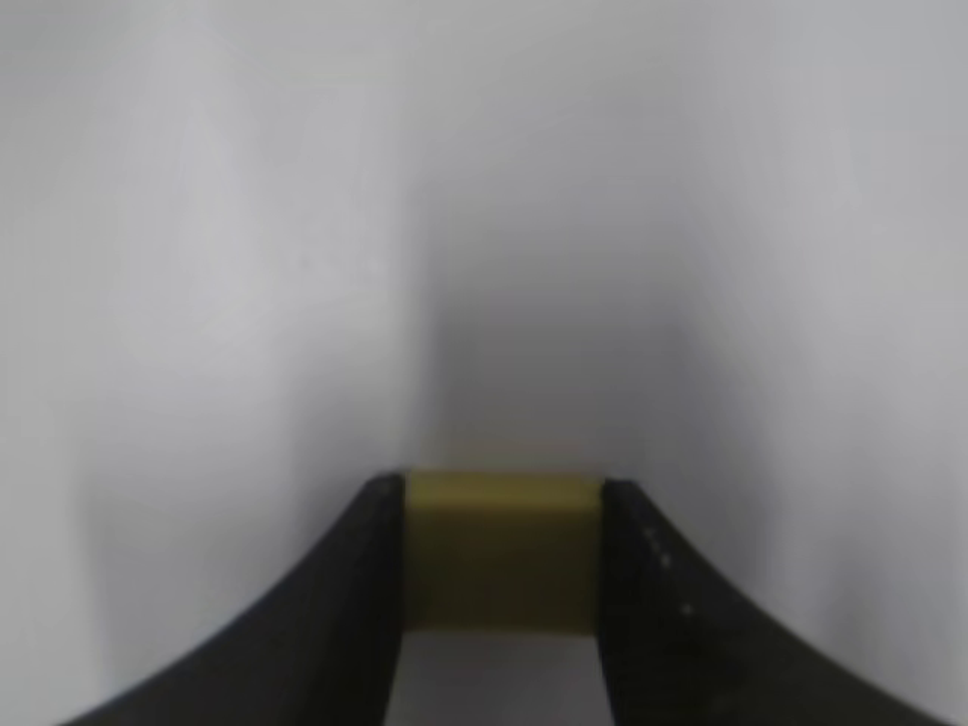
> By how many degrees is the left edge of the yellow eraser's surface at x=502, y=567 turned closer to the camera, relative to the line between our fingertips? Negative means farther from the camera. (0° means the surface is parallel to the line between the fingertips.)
2
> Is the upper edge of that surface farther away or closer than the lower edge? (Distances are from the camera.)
closer
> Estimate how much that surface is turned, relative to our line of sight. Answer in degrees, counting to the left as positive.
-3
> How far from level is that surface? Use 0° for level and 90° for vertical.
7°
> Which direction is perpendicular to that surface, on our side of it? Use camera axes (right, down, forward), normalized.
[0.02, 0.09, -1.00]
